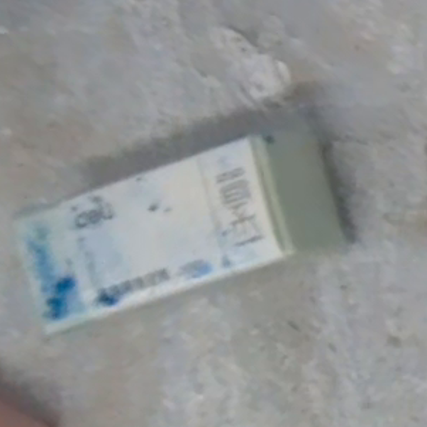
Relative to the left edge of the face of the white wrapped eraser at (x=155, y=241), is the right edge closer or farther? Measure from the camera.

closer

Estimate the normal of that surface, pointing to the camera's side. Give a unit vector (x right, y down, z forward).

(-0.70, 0.09, -0.71)

